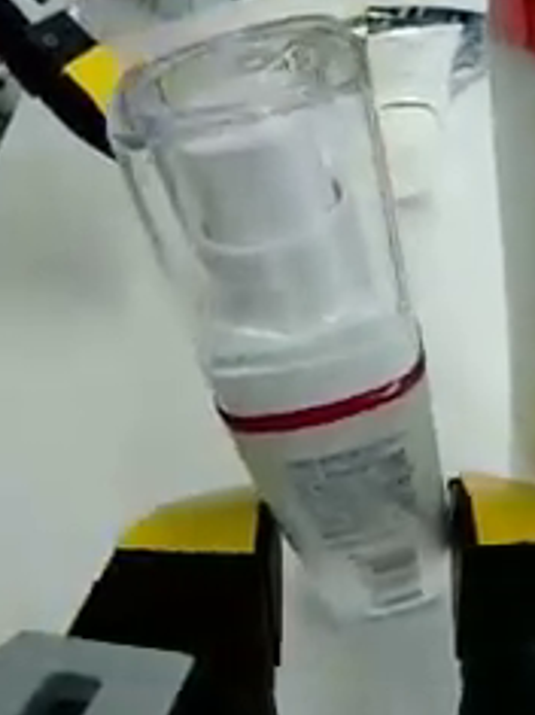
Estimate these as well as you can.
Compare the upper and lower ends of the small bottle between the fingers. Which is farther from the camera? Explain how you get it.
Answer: Ends: upper (217, 36); lower (403, 610)
Axis, lower to upper (right, down, forward): (-0.28, -0.76, -0.58)
Result: Lower.
